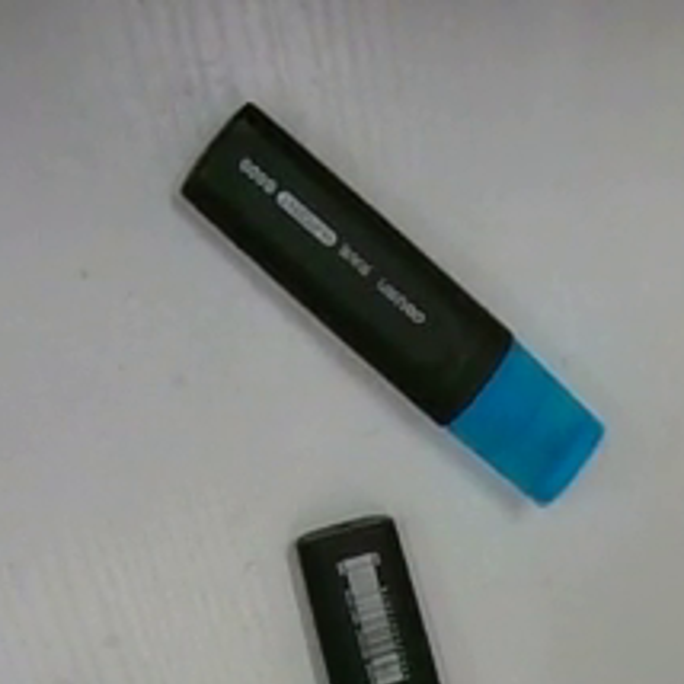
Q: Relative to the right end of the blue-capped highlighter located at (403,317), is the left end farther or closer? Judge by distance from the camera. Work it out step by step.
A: Ends: left (209,144); right (576,471)
Axis, right to left (right, down, forward): x=-0.76, y=-0.62, z=-0.18
Result: closer
